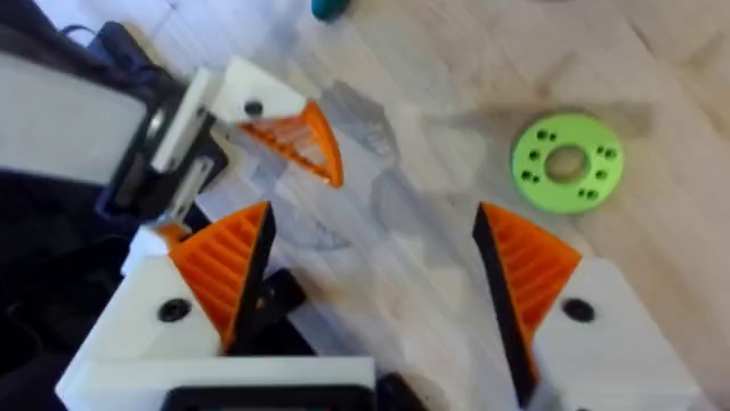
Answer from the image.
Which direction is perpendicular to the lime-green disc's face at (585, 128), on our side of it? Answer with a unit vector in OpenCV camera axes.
[-0.26, 0.21, -0.94]
